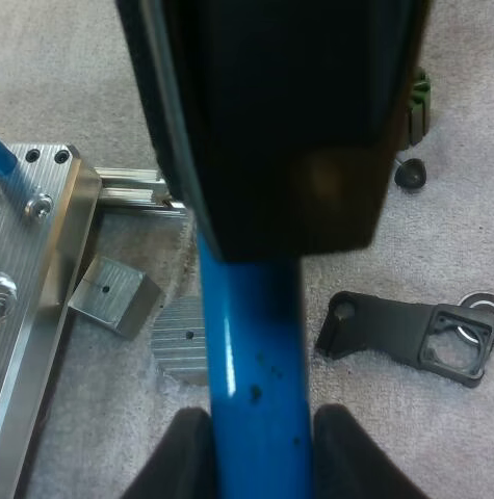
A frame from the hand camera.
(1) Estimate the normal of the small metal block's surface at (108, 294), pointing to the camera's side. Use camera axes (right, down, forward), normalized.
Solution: (-0.24, -0.37, -0.90)
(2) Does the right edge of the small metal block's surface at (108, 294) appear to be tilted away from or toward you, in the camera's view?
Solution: toward
